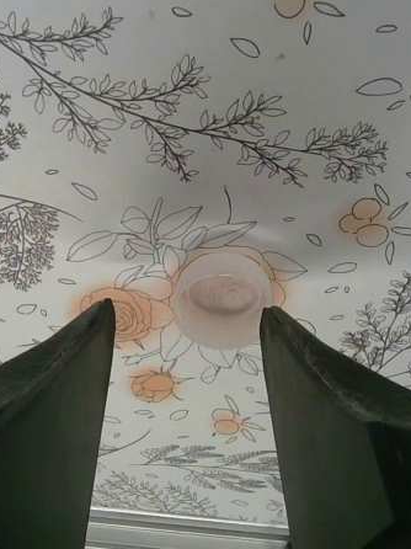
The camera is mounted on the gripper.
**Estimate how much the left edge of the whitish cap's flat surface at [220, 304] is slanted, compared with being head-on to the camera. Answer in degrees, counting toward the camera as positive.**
-4

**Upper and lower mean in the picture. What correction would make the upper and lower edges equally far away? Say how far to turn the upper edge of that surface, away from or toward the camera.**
Turn it 41 deg away from the camera

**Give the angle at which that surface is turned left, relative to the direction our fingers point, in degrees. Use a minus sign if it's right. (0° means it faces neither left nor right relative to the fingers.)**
6

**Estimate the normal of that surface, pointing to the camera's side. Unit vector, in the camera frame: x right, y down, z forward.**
[-0.08, 0.61, -0.79]

